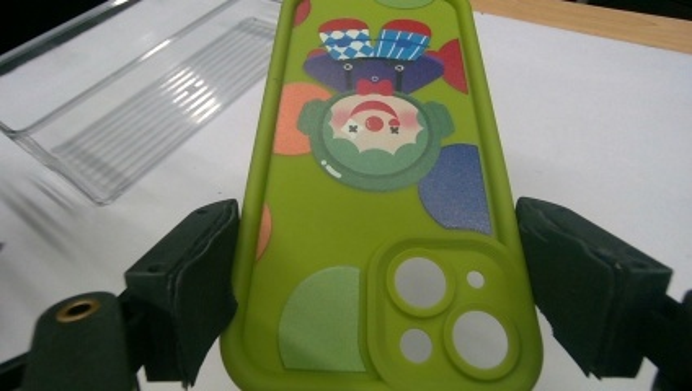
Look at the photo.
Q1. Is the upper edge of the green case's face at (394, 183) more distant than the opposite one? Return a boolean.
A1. true

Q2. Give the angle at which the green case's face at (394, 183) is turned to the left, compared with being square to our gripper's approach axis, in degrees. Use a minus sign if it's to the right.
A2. 4

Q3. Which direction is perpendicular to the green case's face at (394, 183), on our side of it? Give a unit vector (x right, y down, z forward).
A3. (-0.04, -0.43, -0.90)

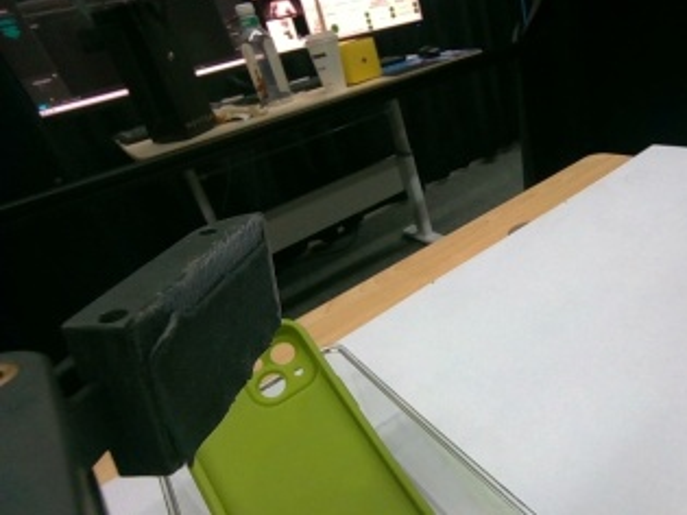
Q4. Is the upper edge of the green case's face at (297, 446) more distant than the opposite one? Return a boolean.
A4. true

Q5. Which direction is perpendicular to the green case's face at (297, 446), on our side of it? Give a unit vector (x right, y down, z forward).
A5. (-0.05, -0.55, -0.84)

